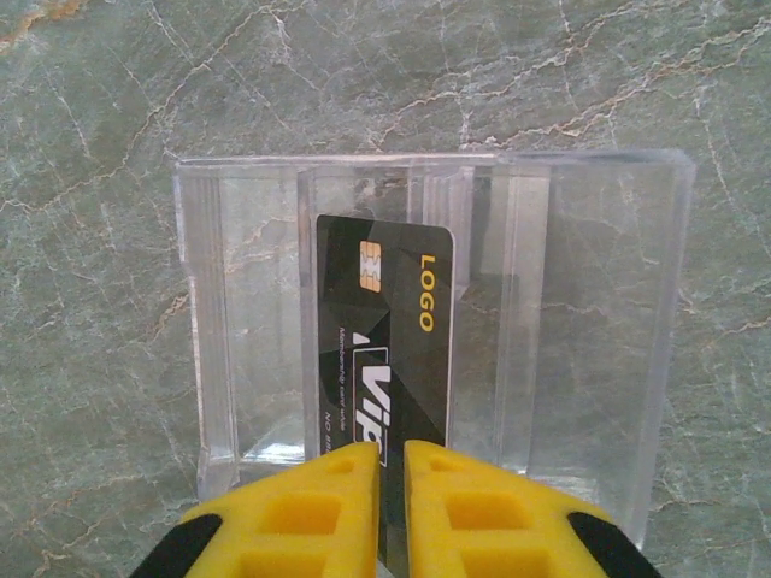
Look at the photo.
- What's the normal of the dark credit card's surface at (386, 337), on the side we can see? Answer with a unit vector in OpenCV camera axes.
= (-0.68, 0.11, -0.72)
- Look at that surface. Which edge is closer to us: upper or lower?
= upper
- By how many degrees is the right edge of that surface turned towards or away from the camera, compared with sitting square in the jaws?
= 42° towards
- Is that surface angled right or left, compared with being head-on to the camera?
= left
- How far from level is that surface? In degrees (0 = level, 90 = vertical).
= 31°
